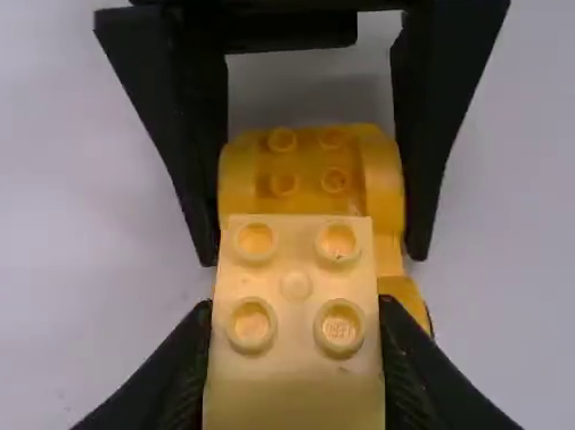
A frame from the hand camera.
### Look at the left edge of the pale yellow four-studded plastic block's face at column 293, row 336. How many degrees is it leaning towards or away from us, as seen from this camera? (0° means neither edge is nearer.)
Away by 3°.

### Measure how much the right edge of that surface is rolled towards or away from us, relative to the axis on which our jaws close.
Towards by 2°.

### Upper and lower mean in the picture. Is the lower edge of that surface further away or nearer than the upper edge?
Nearer.

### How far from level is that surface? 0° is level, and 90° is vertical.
1°.

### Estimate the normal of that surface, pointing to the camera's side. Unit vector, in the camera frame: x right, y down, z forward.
(-0.06, -0.41, -0.91)

